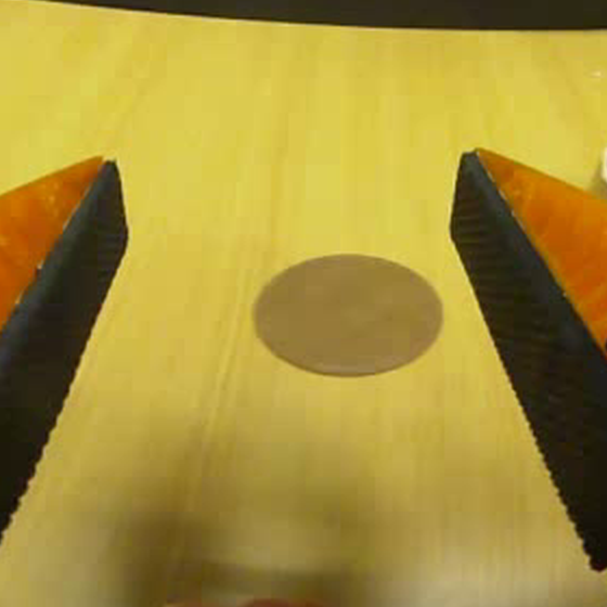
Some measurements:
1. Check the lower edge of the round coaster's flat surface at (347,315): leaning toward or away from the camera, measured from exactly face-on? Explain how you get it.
Normal (right, down, forward): x=0.02, y=-0.57, z=-0.82
Result: toward the camera
